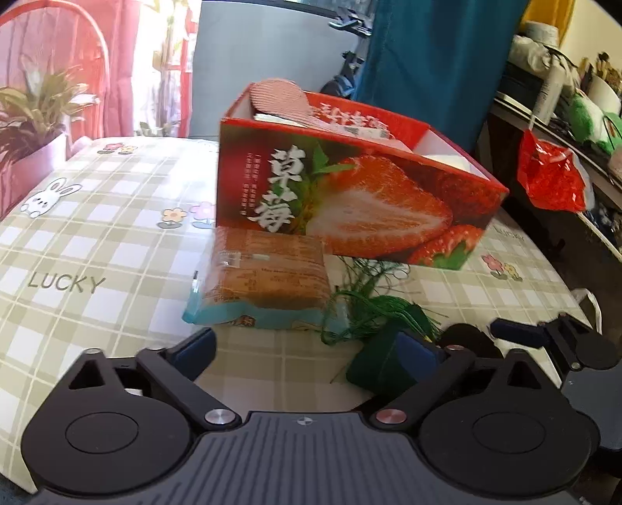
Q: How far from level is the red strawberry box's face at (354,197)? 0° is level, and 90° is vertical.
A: 90°
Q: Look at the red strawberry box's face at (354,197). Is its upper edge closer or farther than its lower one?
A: closer
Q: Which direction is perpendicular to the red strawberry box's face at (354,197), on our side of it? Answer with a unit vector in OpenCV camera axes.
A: [0.07, 0.66, -0.75]
